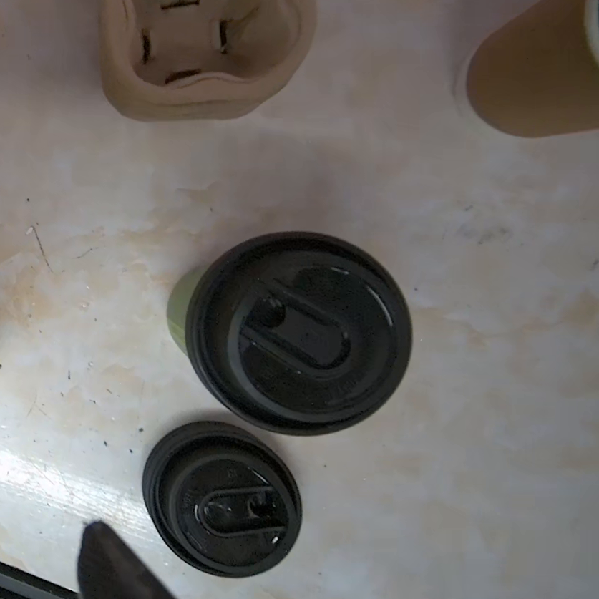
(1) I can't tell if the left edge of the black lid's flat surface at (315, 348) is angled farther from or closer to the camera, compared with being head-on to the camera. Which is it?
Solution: closer to the camera
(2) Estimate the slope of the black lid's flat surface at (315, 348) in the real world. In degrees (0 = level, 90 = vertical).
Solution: 2 degrees
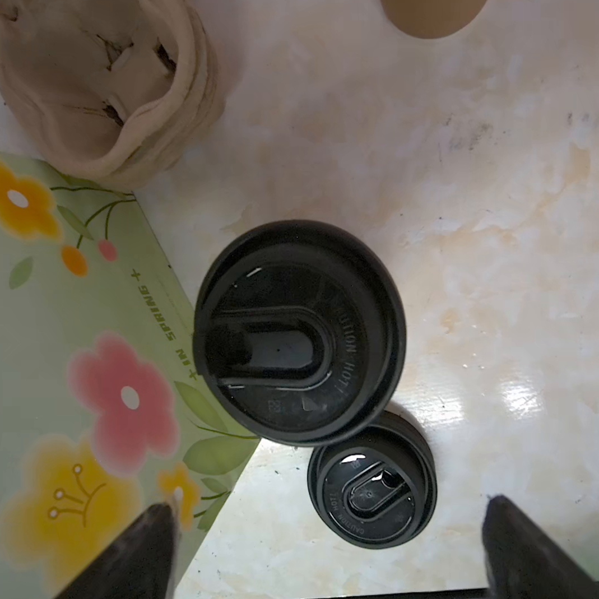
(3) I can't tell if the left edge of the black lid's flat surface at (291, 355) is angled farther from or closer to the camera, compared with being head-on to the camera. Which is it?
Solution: farther from the camera
